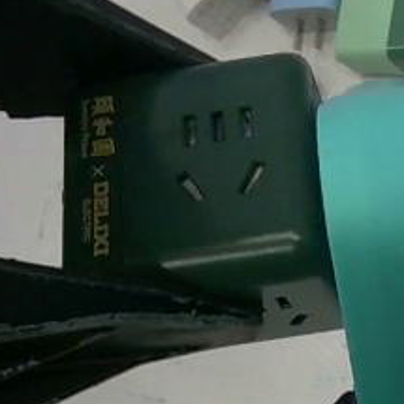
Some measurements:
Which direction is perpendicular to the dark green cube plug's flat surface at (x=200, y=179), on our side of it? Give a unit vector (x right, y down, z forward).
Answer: x=-0.32, y=-0.45, z=-0.83
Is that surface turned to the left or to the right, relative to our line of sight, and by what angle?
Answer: Left by 22 degrees
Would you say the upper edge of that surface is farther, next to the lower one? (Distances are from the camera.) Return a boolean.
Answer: True
